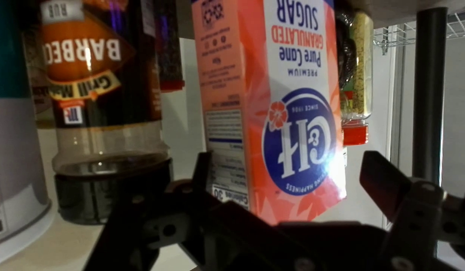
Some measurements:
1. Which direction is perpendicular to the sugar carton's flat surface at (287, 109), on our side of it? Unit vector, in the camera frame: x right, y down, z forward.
(0.62, 0.01, -0.79)
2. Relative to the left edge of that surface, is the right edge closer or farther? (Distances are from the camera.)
Farther.
